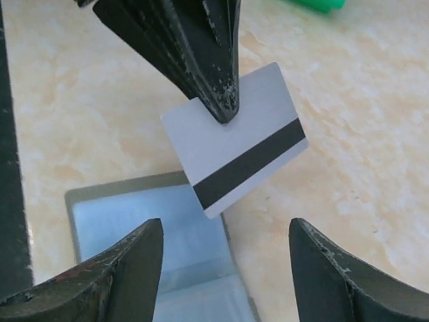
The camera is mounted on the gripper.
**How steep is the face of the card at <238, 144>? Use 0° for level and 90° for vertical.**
35 degrees.

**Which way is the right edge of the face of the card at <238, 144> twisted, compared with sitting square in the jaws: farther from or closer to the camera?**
Farther.

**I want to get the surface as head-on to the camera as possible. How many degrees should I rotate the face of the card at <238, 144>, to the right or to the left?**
Turn it 40 degrees left.

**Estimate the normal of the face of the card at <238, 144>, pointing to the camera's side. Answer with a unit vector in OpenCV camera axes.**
[0.58, -0.08, -0.81]

